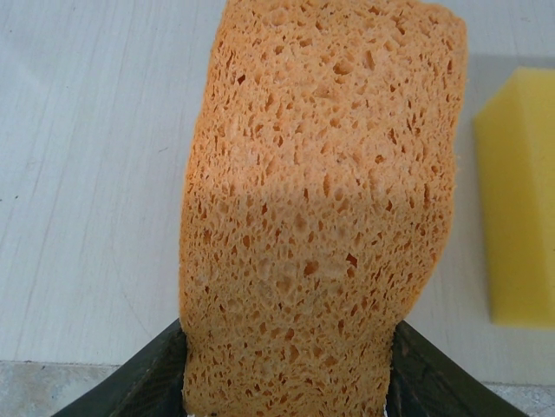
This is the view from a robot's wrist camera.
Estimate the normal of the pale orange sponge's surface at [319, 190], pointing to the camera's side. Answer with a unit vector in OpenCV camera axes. (-0.03, 0.00, -1.00)
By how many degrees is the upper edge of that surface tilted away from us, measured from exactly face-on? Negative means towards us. 3
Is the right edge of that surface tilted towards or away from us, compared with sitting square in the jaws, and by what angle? 0°
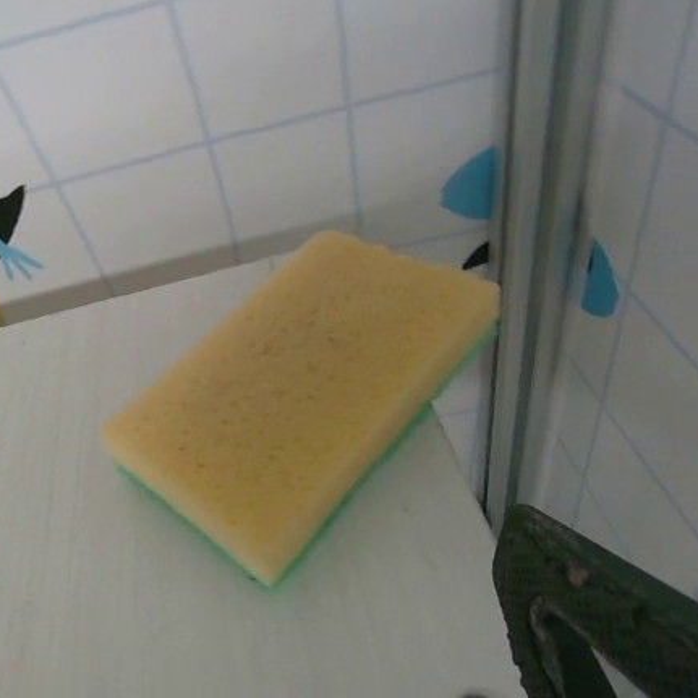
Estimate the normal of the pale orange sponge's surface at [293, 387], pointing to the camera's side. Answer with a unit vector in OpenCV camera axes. (-0.08, -0.67, -0.74)
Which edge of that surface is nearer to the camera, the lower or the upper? Lower
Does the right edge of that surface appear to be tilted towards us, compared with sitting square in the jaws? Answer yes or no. Yes
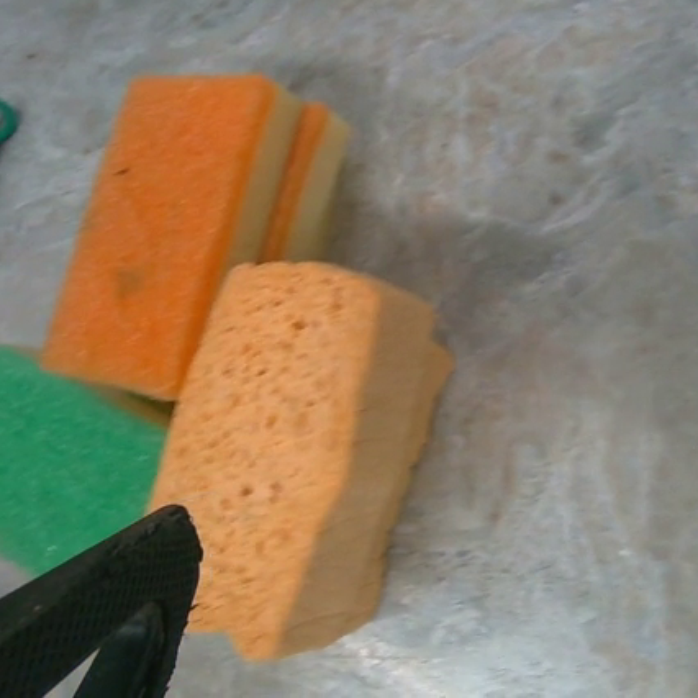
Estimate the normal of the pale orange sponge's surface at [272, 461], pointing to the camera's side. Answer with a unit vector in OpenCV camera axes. (-0.51, -0.17, -0.84)
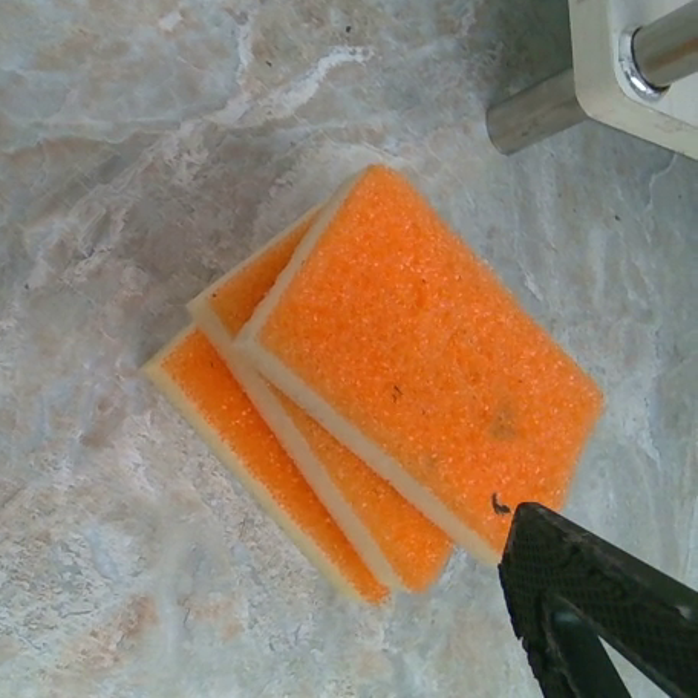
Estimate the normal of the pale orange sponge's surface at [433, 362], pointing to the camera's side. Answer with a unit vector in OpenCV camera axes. (0.60, -0.09, -0.79)
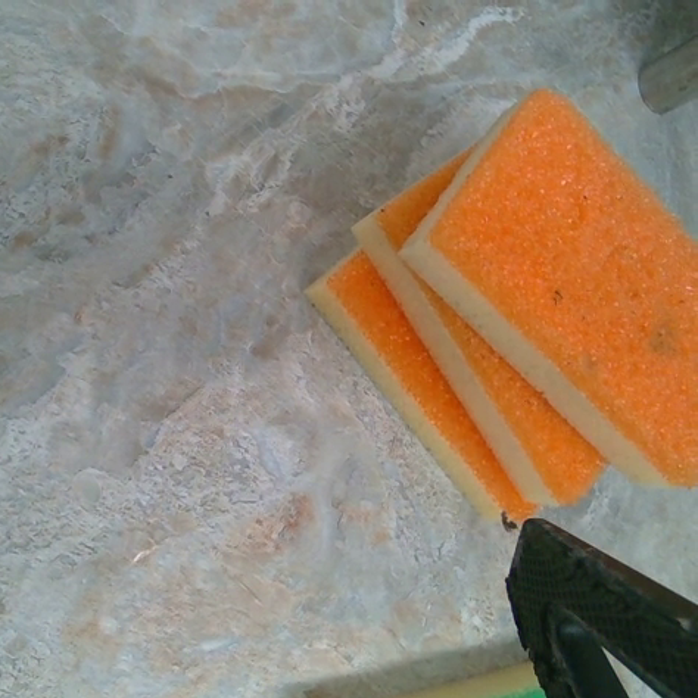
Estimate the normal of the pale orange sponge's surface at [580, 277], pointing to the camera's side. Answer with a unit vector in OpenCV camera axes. (0.45, -0.11, -0.88)
